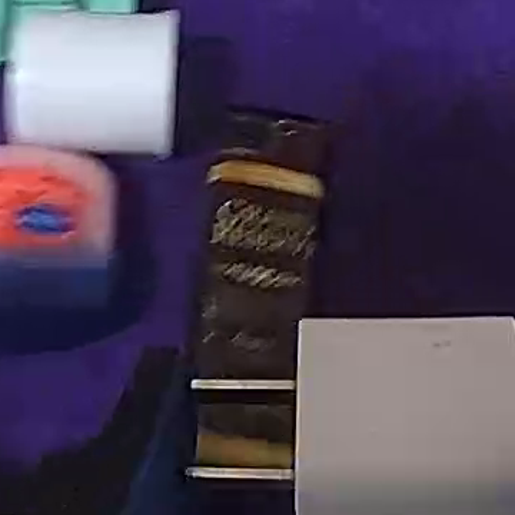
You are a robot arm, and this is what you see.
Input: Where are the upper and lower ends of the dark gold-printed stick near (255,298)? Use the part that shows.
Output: (273,113) and (240,482)
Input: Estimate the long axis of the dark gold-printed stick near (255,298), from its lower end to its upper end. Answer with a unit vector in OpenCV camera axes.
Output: x=0.08, y=-0.89, z=0.46
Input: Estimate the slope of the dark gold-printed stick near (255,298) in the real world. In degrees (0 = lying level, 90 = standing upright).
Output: 2°
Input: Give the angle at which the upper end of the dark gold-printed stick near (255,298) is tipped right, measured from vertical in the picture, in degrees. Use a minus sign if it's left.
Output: 5
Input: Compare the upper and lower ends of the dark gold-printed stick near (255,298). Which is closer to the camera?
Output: lower
